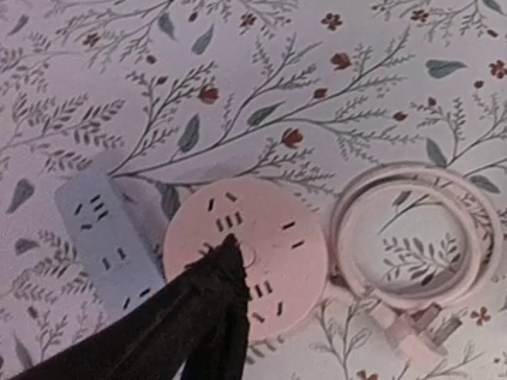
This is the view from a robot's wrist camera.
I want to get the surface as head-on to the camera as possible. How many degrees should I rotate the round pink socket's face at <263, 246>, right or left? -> turn it right by 9°
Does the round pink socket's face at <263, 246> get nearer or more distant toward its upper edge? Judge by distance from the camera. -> more distant
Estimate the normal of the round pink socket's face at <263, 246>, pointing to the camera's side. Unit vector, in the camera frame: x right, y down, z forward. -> [-0.16, -0.31, -0.94]
